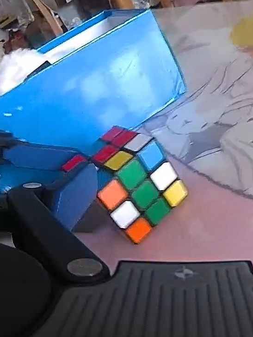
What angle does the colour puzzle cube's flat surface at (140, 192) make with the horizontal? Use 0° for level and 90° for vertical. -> 89 degrees
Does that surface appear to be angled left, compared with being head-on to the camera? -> No
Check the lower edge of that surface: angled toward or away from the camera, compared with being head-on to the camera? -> Away from the camera
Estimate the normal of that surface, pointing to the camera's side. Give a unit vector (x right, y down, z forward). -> x=0.49, y=0.28, z=-0.82
